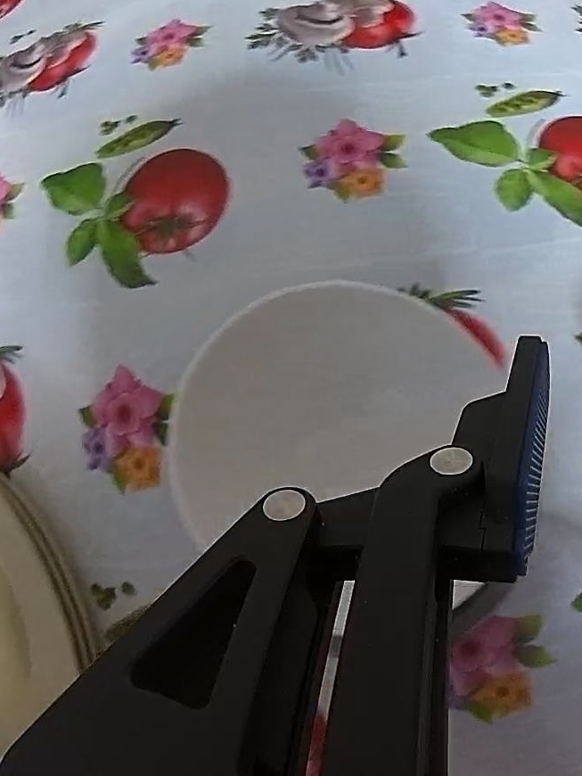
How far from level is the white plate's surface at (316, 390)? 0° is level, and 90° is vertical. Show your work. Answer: Normal (right, down, forward): [-0.15, -0.18, -0.97]
Up: [-0.16, -0.28, -0.94]
Result: 6°.
